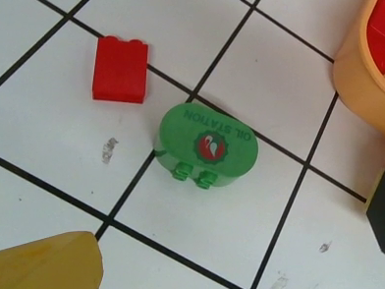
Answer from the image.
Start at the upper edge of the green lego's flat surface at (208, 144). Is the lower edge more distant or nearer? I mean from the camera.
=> nearer
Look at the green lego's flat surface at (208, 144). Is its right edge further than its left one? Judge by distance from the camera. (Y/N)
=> Y
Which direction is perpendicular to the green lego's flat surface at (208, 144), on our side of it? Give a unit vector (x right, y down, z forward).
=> (0.18, -0.28, -0.94)
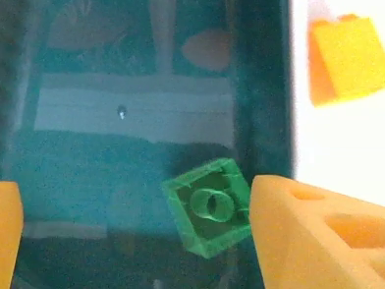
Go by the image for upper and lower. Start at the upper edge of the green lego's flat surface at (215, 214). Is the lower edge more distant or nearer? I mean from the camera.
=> nearer
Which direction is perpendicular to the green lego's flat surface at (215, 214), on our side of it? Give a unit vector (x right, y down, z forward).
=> (0.06, -0.40, -0.91)
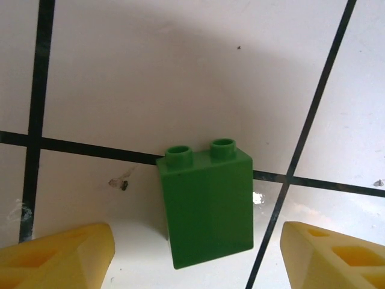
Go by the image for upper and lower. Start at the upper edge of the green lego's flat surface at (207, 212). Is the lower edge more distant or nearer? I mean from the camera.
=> more distant
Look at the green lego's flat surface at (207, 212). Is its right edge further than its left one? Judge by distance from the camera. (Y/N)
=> Y
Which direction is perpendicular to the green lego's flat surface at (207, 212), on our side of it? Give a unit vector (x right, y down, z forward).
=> (0.25, 0.27, -0.93)
